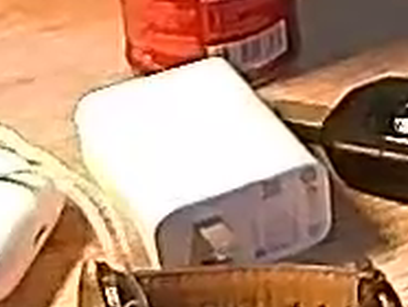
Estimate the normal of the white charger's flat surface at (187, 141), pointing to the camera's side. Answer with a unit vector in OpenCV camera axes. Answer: (-0.14, -0.77, -0.63)
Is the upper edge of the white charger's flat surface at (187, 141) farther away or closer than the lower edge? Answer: farther away
